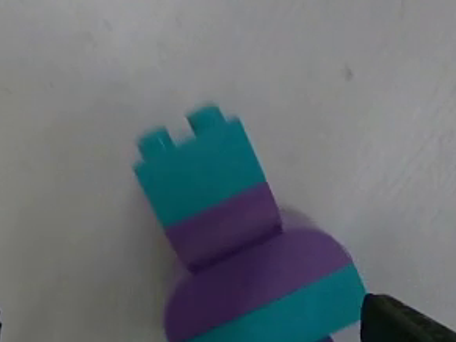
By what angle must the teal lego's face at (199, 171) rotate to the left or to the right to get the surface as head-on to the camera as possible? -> turn it to the left by 2 degrees
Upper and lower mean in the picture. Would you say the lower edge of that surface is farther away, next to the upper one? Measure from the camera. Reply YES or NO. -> YES
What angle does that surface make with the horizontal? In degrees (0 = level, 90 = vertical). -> 3 degrees
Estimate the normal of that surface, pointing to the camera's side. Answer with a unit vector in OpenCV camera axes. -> [0.07, 0.17, -0.98]
